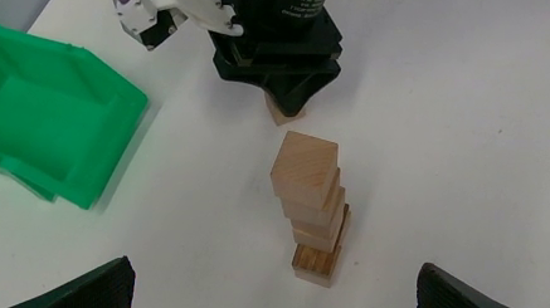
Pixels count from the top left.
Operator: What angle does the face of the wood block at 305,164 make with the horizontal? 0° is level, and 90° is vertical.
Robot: 1°
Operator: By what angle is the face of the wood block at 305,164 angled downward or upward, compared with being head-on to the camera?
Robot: upward by 26°
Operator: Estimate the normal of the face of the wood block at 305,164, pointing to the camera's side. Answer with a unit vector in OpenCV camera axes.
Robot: x=-0.09, y=-0.46, z=-0.89
